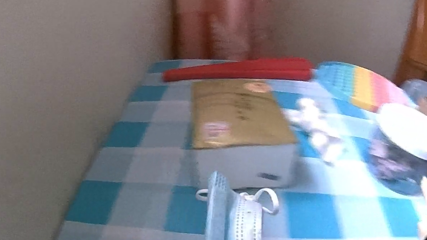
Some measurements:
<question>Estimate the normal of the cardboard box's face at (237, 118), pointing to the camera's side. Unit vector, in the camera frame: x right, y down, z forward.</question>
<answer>x=0.00, y=-0.83, z=-0.56</answer>
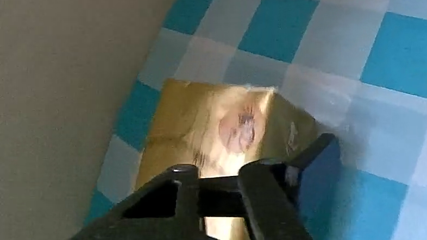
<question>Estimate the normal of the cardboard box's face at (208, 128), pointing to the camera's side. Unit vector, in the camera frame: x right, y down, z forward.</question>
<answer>x=-0.58, y=-0.32, z=-0.75</answer>
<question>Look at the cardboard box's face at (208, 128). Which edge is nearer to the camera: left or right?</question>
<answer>the right edge</answer>
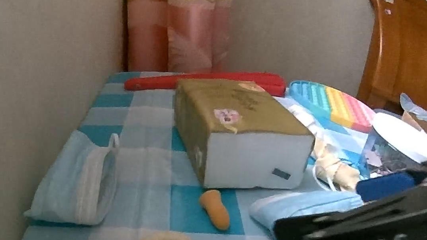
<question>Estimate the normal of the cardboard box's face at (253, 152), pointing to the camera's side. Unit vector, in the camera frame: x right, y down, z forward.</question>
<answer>x=0.28, y=0.39, z=-0.88</answer>
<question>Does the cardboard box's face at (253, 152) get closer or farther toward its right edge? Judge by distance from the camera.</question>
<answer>farther</answer>
